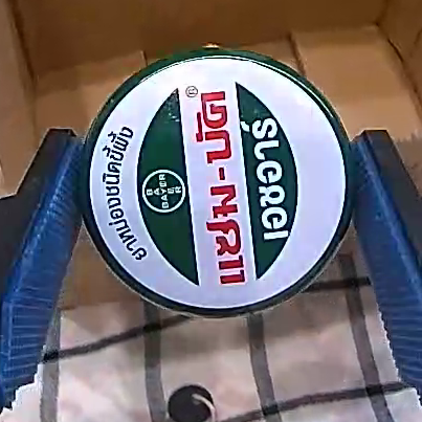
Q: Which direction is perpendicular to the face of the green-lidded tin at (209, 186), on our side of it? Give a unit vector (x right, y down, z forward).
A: [-0.01, 0.11, -0.99]
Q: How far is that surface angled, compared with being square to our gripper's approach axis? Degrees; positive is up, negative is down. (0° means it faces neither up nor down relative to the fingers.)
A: 29
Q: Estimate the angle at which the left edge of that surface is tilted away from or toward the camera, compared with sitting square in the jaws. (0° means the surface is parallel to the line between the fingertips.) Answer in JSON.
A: {"direction": "away", "degrees": 1}
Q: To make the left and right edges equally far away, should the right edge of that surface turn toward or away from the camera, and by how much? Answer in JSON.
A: {"turn": "away", "degrees": 1}
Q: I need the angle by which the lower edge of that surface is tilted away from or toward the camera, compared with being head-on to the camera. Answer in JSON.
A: {"direction": "away", "degrees": 4}
